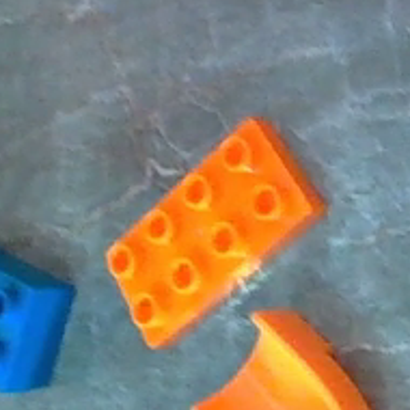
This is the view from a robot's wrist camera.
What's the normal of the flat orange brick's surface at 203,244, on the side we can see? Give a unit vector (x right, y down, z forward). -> [-0.55, -0.06, -0.83]
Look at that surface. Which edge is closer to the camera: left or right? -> The right edge
